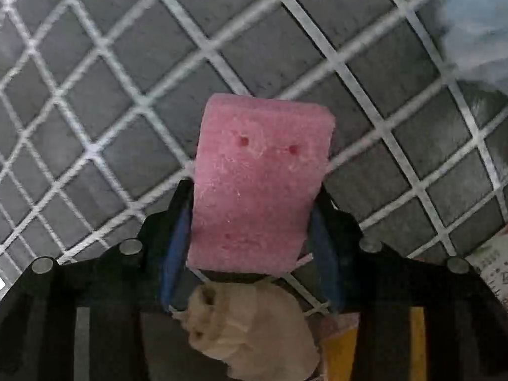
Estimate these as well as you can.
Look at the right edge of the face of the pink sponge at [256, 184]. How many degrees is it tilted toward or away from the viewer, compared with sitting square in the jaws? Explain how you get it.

Normal (right, down, forward): x=0.06, y=0.51, z=-0.86
Line between the fingertips: x=1.00, y=0.00, z=0.03
Result: Away from the viewer by 2 degrees

